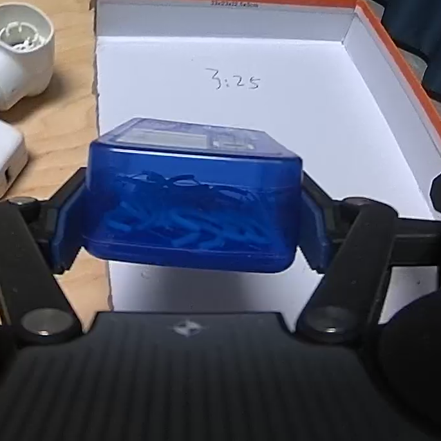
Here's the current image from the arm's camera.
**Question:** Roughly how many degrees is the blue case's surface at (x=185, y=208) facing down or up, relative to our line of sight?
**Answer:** 8 degrees down

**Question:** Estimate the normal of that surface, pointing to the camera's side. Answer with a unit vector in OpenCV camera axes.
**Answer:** (0.03, 0.17, -0.99)

